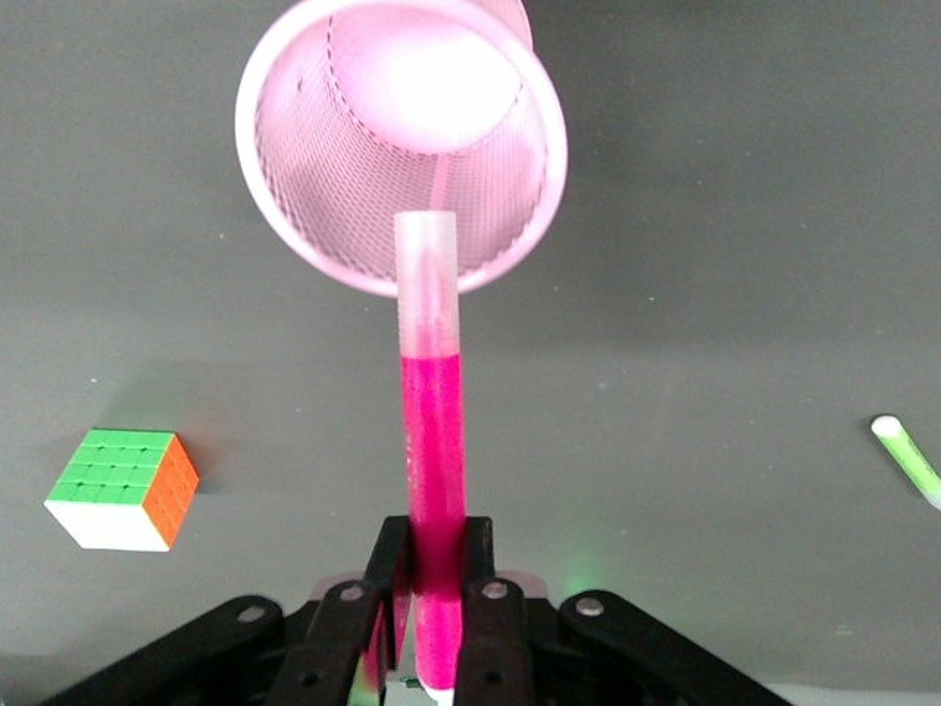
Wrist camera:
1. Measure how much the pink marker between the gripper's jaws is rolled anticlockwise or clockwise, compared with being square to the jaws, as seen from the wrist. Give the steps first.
Ends: lower (x=443, y=700); upper (x=425, y=211)
Axis, upper to lower (right, down, forward): [0.02, 0.99, 0.15]
Fingers: [0.01, -0.08, 1.00]
Result: 0°
